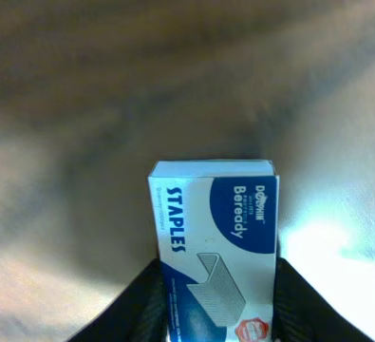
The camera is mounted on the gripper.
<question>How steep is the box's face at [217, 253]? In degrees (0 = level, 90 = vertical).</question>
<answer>3 degrees</answer>
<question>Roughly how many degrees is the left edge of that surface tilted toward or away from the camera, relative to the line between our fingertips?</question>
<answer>away from the camera by 1 degree</answer>
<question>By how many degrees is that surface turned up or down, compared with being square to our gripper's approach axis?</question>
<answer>up by 6 degrees</answer>
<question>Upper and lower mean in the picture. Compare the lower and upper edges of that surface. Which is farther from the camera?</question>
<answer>the lower edge</answer>
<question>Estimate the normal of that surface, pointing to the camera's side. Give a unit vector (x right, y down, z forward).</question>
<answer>x=-0.12, y=0.31, z=-0.94</answer>
